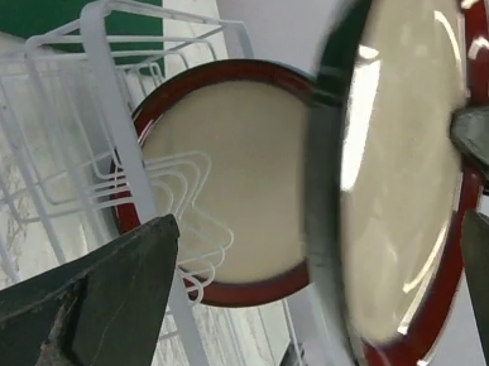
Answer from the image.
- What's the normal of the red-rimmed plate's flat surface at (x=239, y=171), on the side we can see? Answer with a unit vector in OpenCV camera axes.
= x=0.03, y=0.15, z=-0.99
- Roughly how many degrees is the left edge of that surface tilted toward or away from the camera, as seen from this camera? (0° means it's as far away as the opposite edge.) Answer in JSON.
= {"direction": "toward", "degrees": 1}
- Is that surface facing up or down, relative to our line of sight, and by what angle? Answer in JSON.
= {"direction": "down", "degrees": 7}
